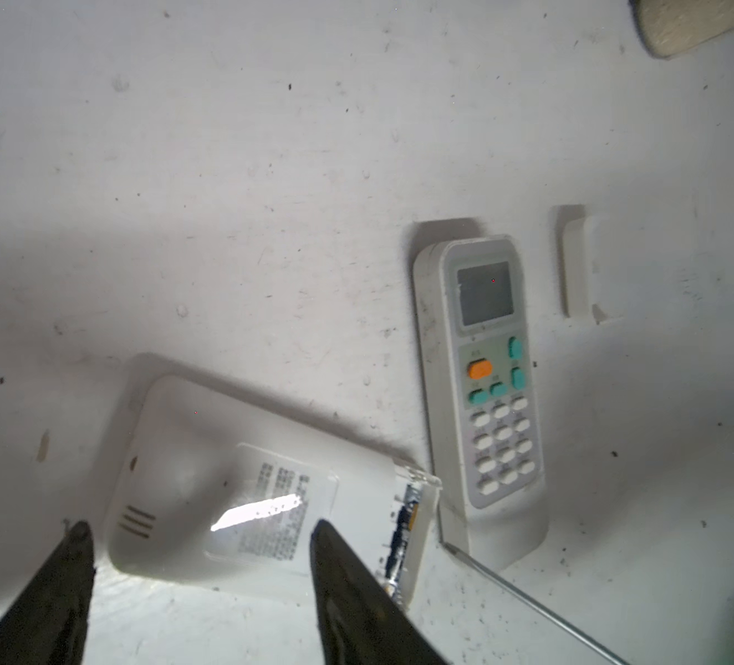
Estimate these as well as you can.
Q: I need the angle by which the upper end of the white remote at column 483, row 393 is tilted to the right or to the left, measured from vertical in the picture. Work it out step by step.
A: Ends: upper column 463, row 238; lower column 506, row 572
Result: 7 degrees left
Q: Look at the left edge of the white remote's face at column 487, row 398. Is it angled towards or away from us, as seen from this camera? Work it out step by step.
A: Normal (right, down, forward): [0.71, 0.01, -0.71]
Result: towards
